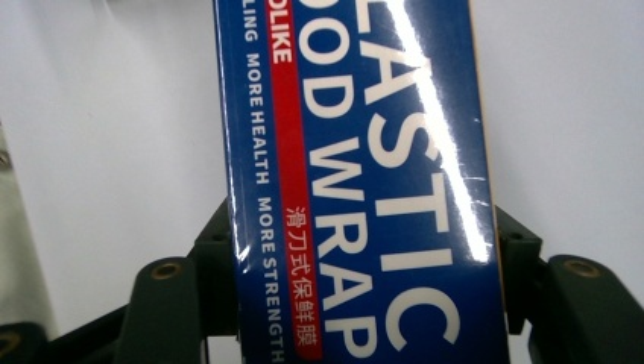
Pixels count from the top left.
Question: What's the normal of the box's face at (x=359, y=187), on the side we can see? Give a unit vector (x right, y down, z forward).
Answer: [0.00, -0.03, -1.00]

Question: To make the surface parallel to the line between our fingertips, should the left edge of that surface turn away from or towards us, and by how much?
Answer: 0°

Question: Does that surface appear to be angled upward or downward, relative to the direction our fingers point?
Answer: Up

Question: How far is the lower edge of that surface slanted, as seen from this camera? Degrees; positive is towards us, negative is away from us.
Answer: 1

